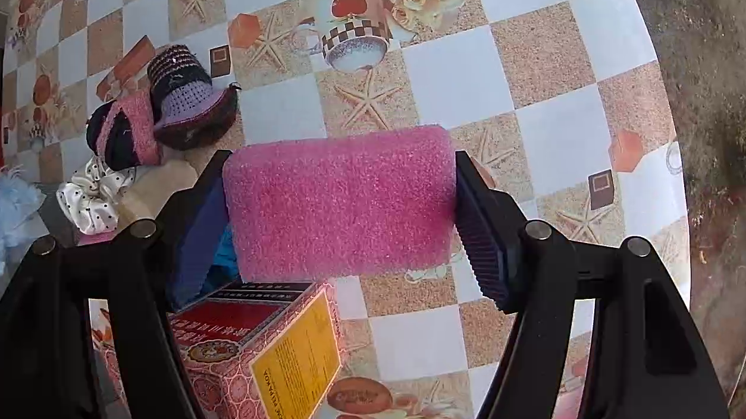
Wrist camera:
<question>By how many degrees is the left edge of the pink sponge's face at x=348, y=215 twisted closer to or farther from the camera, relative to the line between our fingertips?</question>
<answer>farther from the camera by 2 degrees</answer>
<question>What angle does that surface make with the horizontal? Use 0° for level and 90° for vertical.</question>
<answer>14 degrees</answer>
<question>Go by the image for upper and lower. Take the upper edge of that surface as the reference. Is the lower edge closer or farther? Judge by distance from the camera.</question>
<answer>farther</answer>
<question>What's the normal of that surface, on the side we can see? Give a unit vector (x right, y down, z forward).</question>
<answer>x=0.06, y=0.30, z=-0.95</answer>
